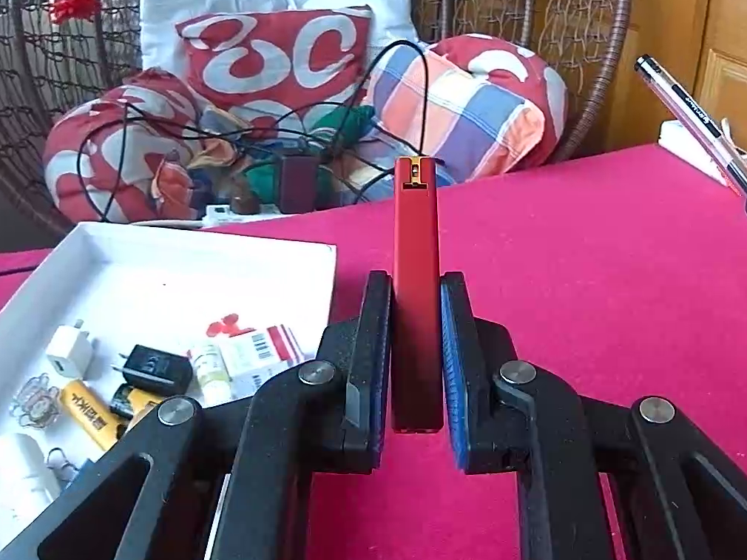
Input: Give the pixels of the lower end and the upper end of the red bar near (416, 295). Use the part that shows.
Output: (415, 433) and (417, 155)
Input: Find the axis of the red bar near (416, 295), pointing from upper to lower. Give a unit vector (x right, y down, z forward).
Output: x=-0.06, y=0.87, z=-0.50
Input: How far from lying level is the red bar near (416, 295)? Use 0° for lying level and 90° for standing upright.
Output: 19°.
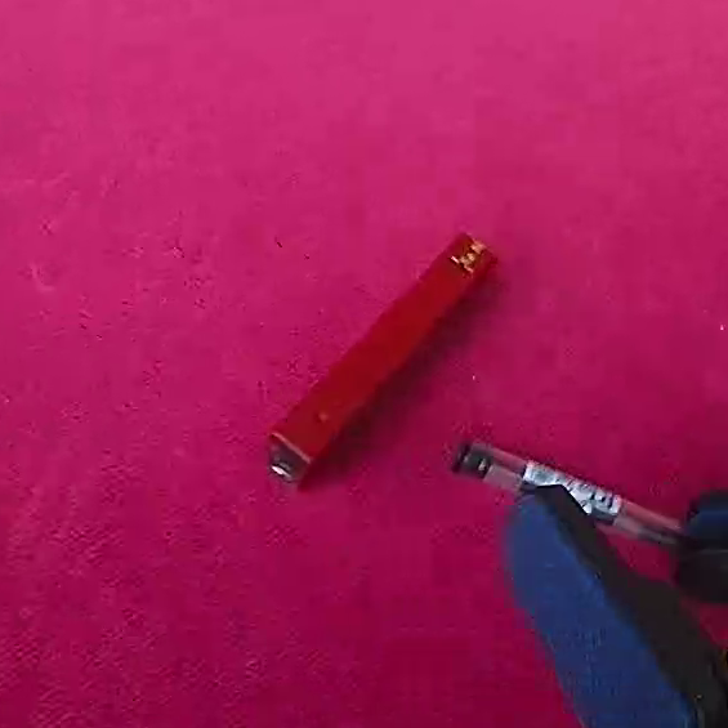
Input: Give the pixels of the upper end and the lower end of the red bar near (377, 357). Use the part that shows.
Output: (480, 241) and (269, 469)
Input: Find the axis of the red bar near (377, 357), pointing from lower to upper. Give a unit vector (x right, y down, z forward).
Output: x=0.61, y=-0.65, z=0.45
